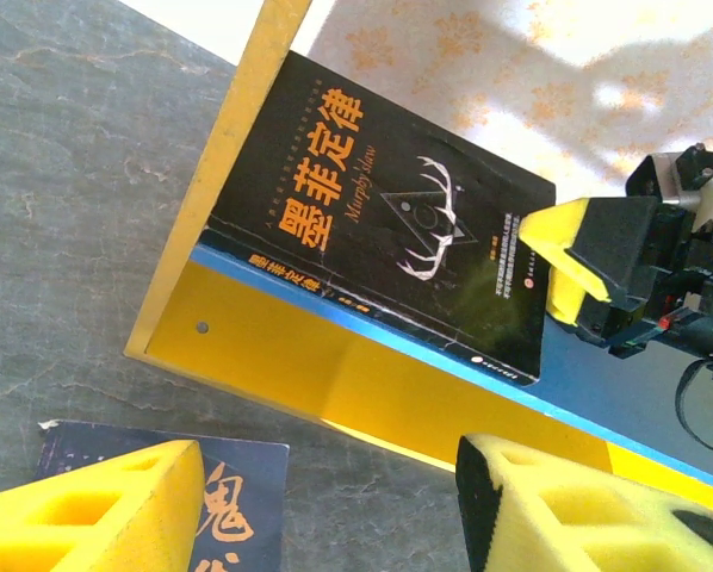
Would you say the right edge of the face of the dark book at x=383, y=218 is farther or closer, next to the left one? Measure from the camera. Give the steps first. Normal (right, down, forward): (0.45, -0.35, -0.82)
Result: farther
